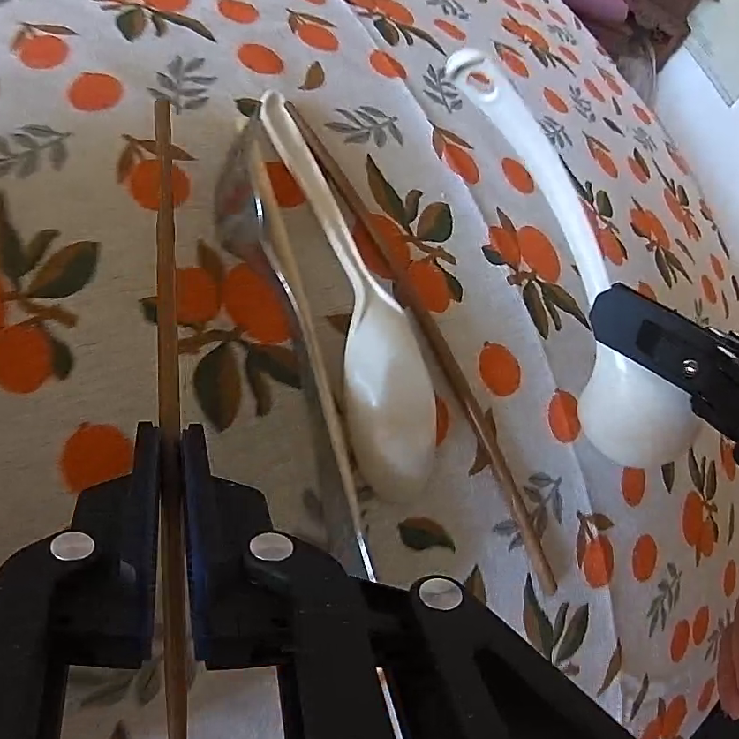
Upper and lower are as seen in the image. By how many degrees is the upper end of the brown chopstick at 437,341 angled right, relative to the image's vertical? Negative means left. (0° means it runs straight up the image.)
-28
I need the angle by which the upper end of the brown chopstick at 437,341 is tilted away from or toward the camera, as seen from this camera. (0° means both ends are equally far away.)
0 degrees
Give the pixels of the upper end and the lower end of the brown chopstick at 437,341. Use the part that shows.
285,103 and 551,595
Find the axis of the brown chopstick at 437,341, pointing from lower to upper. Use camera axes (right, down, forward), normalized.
(-0.48, -0.88, 0.02)
